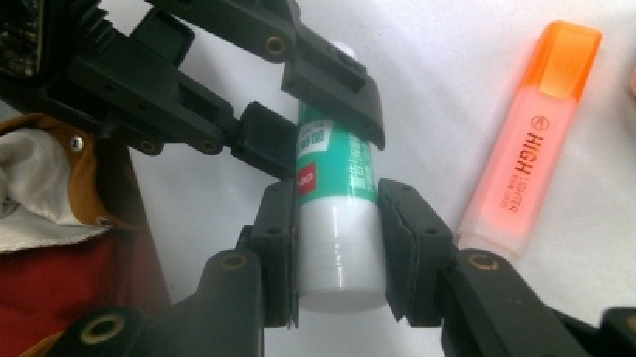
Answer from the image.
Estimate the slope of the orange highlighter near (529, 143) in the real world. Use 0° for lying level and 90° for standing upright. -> 0 degrees
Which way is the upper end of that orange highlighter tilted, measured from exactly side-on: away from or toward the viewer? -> away
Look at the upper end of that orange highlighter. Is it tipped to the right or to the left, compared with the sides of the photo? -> right
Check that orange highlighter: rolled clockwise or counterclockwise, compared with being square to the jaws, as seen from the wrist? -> CW
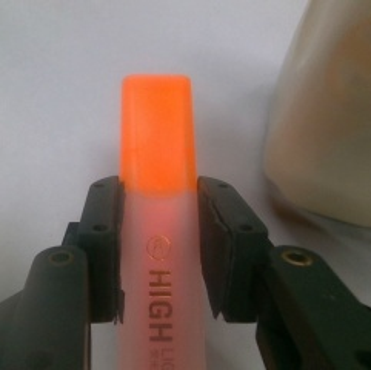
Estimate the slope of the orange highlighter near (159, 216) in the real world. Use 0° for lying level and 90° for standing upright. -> 10 degrees
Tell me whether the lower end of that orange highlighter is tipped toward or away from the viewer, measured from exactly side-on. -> toward
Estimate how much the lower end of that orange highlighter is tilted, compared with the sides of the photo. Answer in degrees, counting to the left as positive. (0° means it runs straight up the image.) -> -3
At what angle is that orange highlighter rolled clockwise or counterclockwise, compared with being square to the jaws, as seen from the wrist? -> CCW by 2 degrees
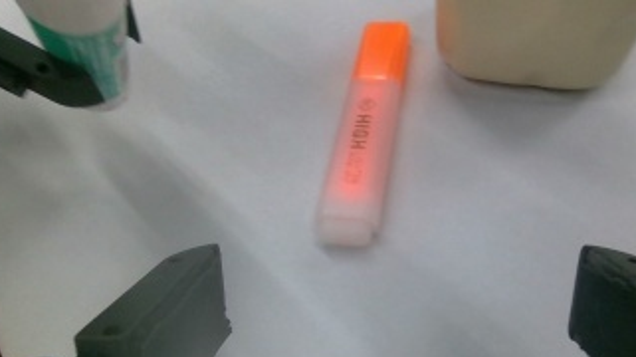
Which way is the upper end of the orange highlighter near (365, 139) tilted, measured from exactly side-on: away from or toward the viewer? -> away
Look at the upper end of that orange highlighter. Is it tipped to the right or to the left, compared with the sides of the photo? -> right
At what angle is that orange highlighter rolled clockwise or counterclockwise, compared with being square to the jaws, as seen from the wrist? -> CW by 14 degrees
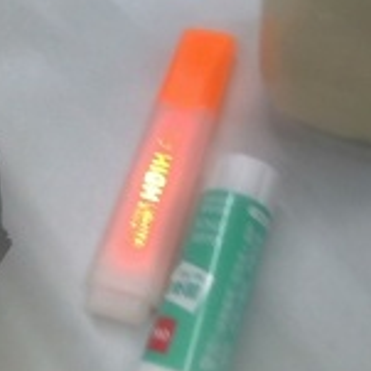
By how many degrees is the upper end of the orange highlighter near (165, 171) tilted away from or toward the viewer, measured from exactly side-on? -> away by 27 degrees
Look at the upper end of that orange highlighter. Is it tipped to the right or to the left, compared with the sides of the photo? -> right
